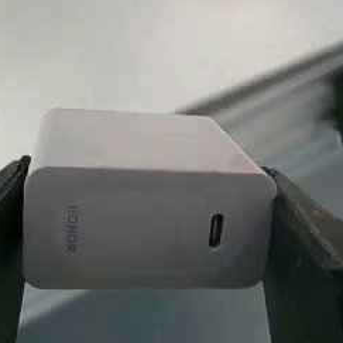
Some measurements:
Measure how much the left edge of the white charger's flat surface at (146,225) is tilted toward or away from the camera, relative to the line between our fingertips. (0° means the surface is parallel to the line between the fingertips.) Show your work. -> Normal (right, down, forward): (0.17, 0.27, -0.95)
Line between the fingertips: (1.00, 0.01, -0.01)
Result: Toward the camera by 11 degrees.
